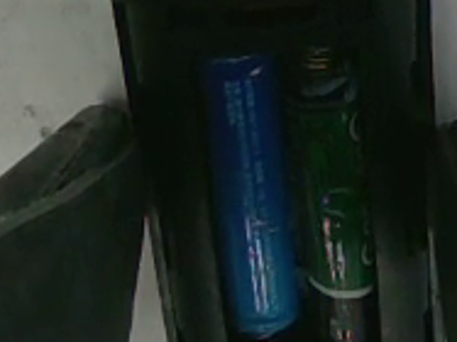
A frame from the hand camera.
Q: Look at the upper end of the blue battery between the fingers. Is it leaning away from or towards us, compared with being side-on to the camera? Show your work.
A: Ends: upper x=237, y=57; lower x=264, y=338
Axis, lower to upper (right, down, forward): (-0.10, -0.87, -0.48)
Result: Towards
